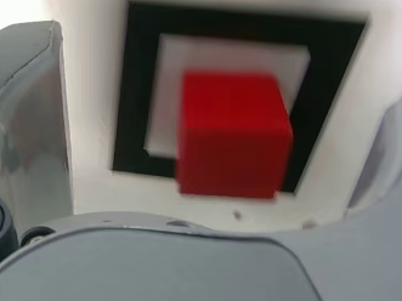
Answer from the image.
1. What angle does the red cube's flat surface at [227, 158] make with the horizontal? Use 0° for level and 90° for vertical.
3°
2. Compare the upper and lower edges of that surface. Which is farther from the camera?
Lower
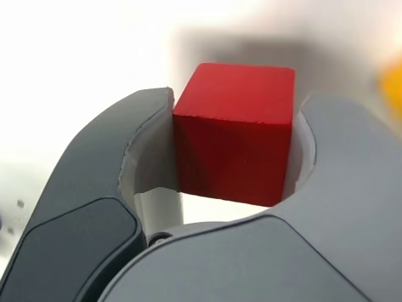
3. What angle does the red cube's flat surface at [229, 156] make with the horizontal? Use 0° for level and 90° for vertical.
6°
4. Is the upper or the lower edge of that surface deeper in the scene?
Lower
